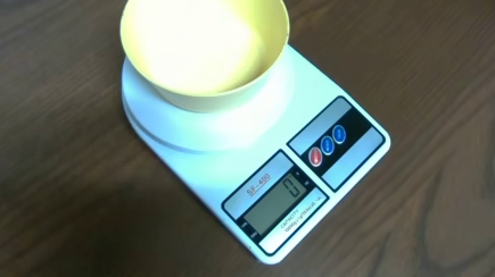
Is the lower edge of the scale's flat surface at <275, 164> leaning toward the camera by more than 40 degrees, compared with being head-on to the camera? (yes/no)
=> no
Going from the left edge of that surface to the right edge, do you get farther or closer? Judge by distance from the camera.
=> farther
